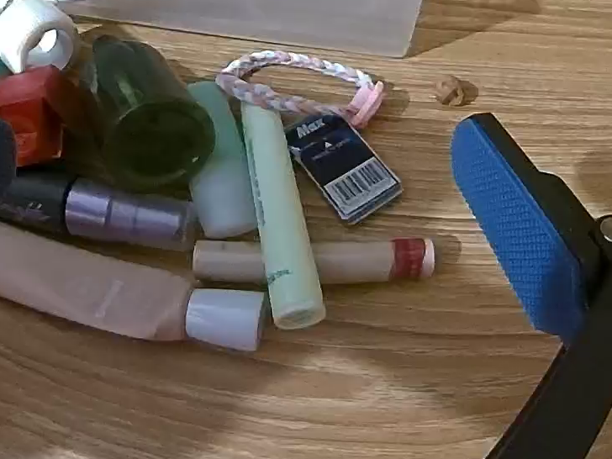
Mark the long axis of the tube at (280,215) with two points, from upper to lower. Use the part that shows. (259,100) and (300,328)
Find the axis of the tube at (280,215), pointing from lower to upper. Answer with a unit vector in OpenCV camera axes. (-0.18, -0.81, 0.56)
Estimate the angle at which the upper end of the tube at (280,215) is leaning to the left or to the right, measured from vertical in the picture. left by 10°
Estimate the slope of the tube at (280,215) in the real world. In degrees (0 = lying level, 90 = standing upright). 13°
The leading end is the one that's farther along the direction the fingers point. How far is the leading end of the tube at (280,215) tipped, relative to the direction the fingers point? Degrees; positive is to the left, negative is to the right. 4
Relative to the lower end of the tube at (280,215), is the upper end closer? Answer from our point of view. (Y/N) N
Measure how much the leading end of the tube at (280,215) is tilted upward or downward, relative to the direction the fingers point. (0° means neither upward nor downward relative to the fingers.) up by 11°
